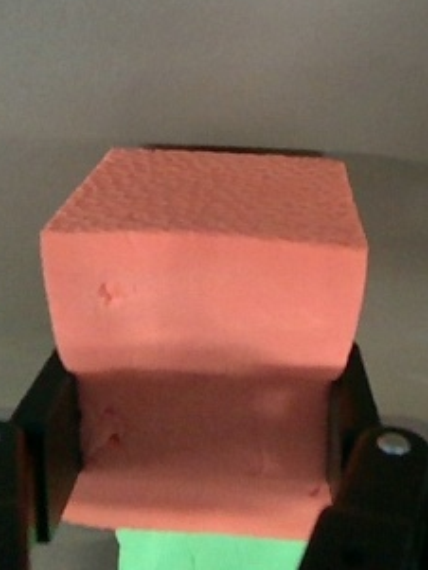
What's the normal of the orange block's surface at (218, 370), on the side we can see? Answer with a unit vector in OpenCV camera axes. x=-0.09, y=0.49, z=-0.87
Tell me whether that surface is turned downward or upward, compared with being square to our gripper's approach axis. Downward.
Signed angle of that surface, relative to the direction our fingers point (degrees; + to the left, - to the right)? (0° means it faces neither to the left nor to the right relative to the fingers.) 2
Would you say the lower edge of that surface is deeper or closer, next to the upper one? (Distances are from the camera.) Deeper.
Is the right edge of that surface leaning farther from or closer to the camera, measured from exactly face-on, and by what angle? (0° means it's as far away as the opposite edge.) 6 deg closer to the camera.
